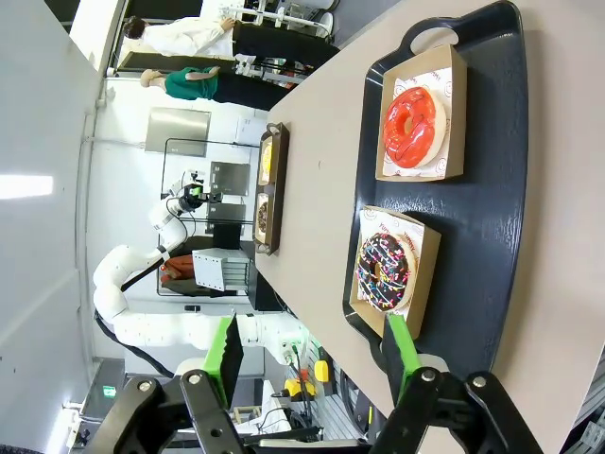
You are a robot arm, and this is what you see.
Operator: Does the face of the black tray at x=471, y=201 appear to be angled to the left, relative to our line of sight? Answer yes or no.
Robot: yes
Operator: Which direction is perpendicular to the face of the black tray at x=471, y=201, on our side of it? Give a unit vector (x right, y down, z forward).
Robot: x=-0.93, y=-0.05, z=-0.35
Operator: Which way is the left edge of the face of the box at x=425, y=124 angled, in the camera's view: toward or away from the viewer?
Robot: away from the viewer
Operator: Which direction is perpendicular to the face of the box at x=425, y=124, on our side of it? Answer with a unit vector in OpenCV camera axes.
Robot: x=-0.88, y=-0.01, z=-0.47
